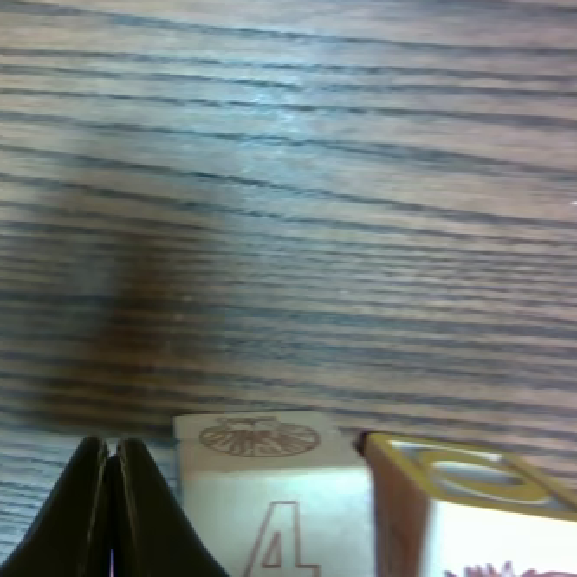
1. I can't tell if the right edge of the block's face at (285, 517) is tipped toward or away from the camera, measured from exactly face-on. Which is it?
Away from the camera.
